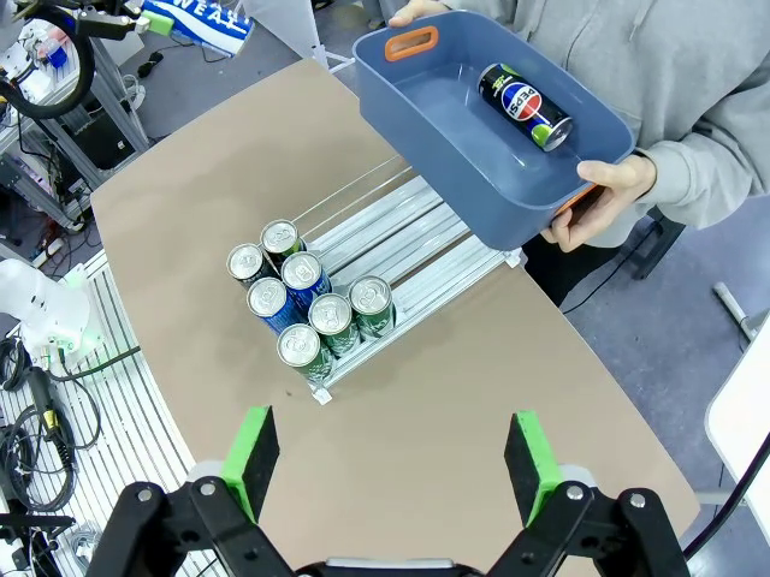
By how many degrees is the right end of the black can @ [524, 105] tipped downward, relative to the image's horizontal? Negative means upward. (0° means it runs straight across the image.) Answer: 39
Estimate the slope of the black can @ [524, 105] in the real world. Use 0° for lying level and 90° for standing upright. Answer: 2 degrees
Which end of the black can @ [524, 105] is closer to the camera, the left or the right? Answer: the right end
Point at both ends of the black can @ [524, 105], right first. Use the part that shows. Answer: [564, 140] and [482, 73]
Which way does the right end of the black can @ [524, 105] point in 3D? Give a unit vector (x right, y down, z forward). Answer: [0.62, 0.73, -0.29]
